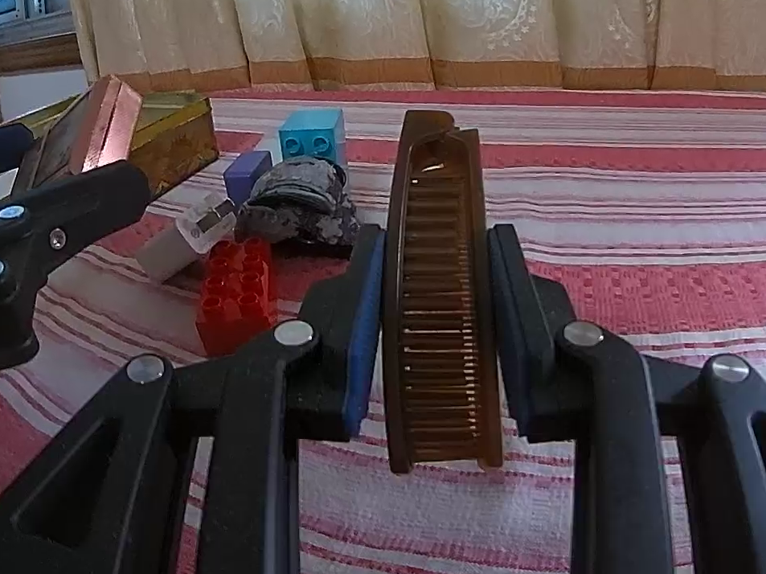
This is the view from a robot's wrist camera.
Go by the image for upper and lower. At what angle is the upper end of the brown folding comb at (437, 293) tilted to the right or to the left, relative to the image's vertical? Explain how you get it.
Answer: Ends: upper (433, 110); lower (440, 473)
Result: To the left by 1°.
